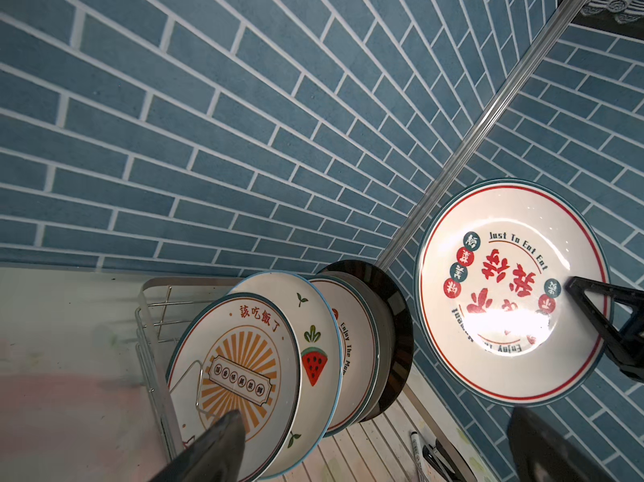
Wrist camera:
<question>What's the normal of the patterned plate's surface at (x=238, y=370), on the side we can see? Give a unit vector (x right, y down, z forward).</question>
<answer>[-0.47, -0.37, -0.80]</answer>
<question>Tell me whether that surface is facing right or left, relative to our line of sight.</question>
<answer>Left.</answer>
